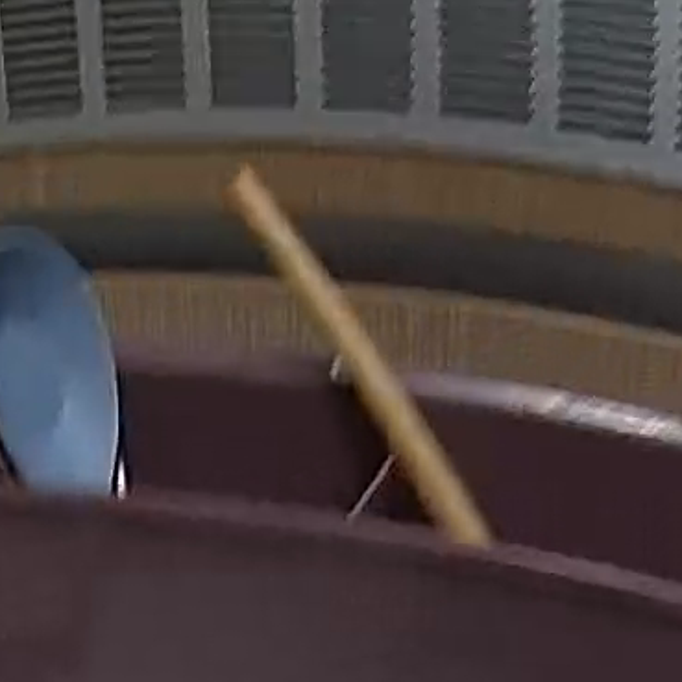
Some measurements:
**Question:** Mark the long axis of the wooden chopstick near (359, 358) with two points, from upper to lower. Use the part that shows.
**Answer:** (232, 173) and (474, 552)

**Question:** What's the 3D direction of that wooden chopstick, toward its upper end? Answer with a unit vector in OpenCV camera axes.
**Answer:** [-0.49, -0.82, 0.29]

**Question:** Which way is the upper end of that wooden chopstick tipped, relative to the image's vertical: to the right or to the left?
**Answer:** To the left

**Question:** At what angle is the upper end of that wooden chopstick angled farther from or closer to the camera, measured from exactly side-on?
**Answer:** Farther from the camera by 17 degrees

